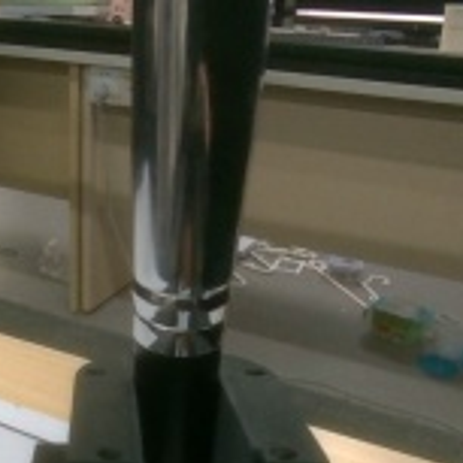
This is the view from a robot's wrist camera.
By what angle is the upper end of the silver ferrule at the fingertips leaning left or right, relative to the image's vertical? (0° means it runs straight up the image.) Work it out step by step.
Ends: upper x=199, y=0; lower x=178, y=354
Result: Right by 3 degrees

